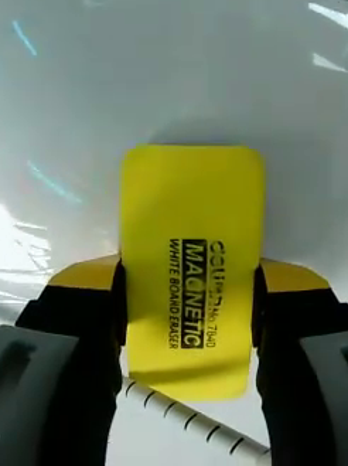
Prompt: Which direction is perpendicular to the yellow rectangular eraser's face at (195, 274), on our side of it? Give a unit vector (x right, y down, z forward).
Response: (-0.03, 0.13, -0.99)

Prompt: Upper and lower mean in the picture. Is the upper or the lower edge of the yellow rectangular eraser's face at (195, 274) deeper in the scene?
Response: the lower edge

